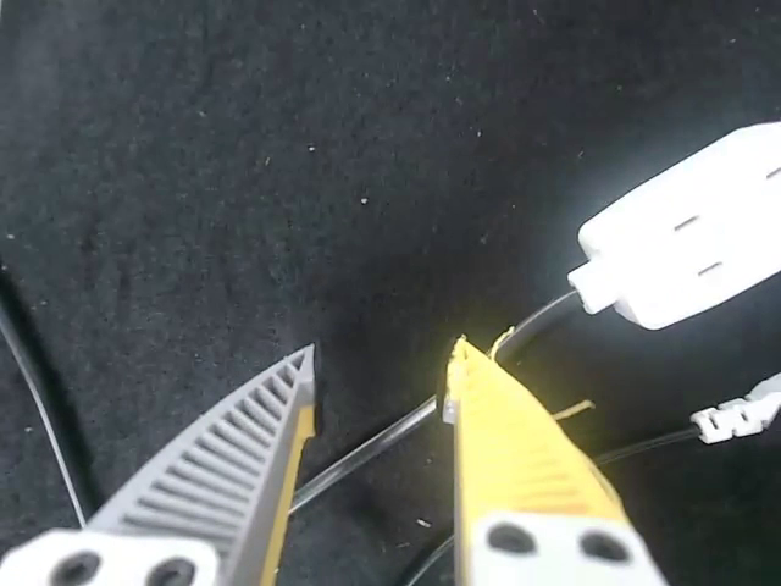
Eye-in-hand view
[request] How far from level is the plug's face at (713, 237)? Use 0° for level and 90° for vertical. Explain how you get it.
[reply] Normal (right, down, forward): [0.05, 0.20, -0.98]
Up: [0.07, 0.10, -0.99]
Result: 6°.
